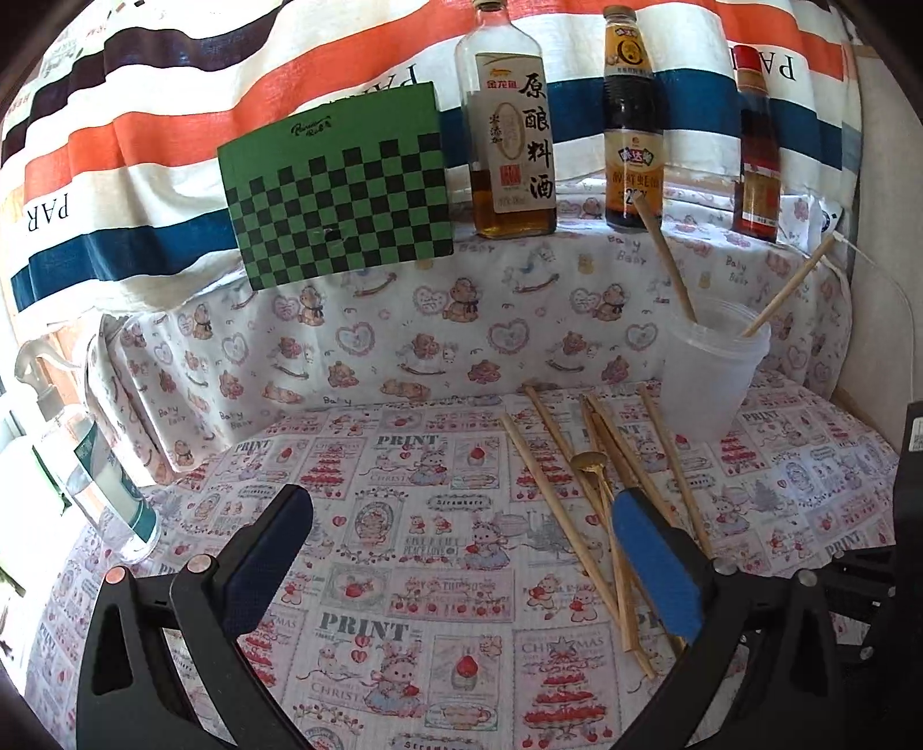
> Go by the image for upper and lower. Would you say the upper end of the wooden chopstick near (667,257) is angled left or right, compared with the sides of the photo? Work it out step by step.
Ends: upper (635,194); lower (692,323)
Result: Left
